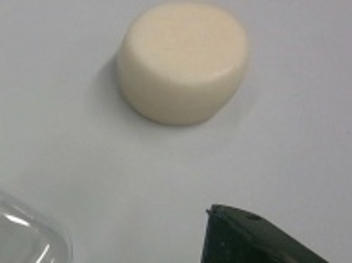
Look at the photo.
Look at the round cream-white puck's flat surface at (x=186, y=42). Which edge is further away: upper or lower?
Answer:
Upper.
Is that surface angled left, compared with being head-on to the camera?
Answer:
No.
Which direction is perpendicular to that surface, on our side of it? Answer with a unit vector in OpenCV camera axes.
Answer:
(0.21, -0.56, -0.80)
